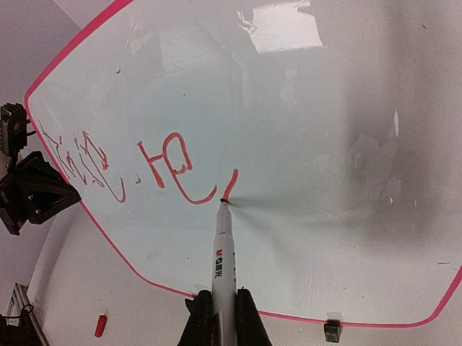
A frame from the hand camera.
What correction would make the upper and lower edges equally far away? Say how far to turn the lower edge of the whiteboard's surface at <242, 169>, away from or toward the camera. Turn it 37° toward the camera
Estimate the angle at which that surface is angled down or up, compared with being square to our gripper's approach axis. 12° down
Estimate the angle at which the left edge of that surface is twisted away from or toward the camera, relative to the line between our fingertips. 23° away
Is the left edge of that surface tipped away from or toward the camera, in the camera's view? Away
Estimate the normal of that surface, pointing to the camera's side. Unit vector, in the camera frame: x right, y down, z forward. (-0.37, 0.58, -0.72)
